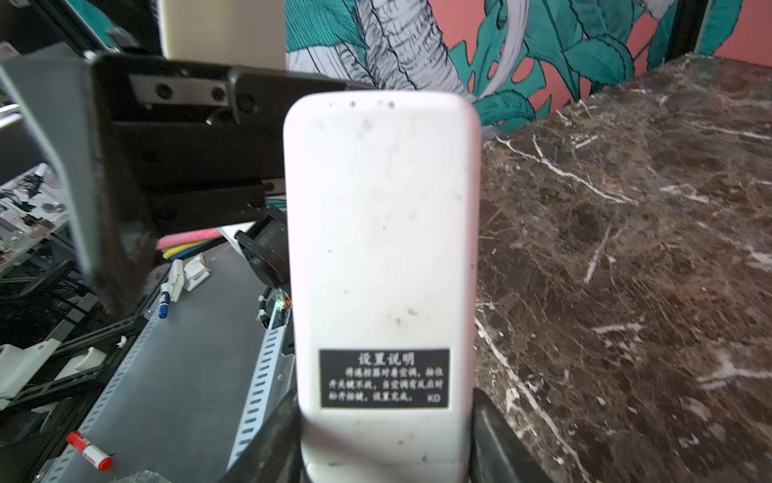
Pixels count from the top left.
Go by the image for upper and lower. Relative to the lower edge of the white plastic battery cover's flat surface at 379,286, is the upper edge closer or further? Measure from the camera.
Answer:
closer
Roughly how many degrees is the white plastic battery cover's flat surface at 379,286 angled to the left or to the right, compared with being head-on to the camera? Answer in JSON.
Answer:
{"direction": "left", "degrees": 2}
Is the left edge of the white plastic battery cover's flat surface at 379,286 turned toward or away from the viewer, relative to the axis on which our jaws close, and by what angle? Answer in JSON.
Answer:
{"direction": "away", "degrees": 2}
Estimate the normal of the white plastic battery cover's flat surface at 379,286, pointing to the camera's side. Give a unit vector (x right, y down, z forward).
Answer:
(-0.01, 0.11, -0.99)
